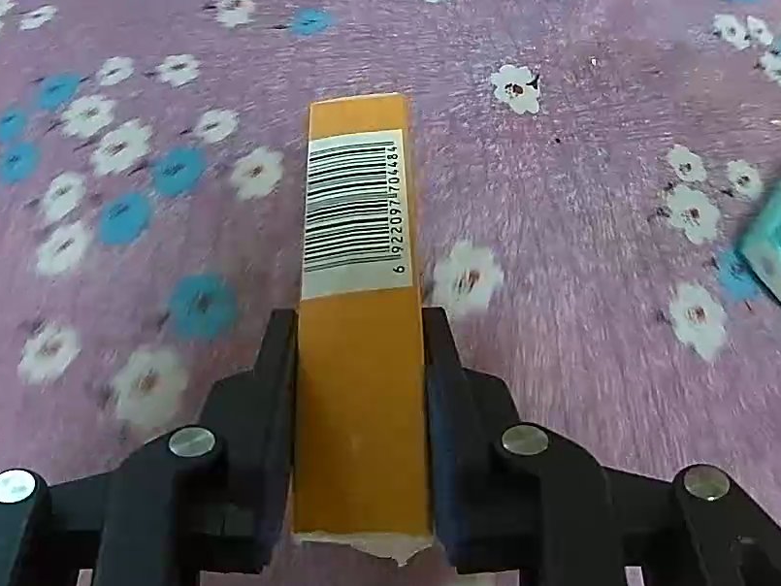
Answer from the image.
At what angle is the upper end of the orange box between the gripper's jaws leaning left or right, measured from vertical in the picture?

0 deg

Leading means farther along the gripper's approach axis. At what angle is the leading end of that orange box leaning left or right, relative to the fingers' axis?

0 deg

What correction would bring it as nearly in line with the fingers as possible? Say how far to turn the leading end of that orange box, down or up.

turn it down by 37 deg

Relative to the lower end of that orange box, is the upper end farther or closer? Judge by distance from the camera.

farther

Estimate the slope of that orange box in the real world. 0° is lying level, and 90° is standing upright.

2 deg

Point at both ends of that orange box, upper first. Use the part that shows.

(360, 93) and (363, 555)

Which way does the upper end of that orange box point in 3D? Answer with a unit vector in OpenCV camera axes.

x=-0.03, y=-0.90, z=0.44

